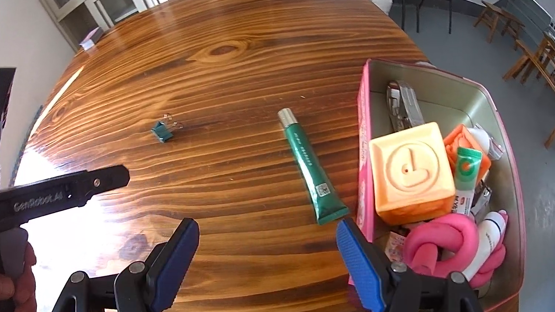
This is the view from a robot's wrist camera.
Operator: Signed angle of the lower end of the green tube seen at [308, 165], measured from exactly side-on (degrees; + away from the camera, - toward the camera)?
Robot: -24
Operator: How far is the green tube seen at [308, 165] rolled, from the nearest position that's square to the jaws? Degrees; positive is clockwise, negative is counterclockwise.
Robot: -24
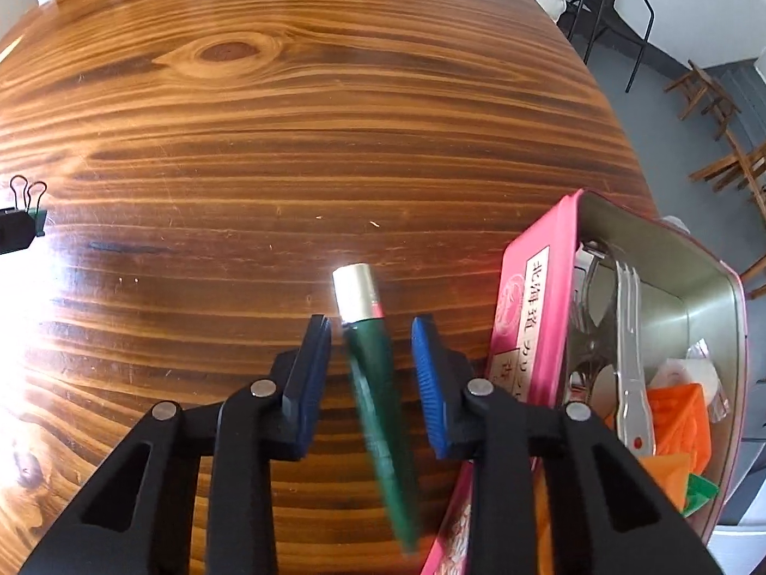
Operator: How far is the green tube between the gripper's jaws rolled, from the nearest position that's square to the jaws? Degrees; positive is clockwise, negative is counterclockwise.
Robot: -15
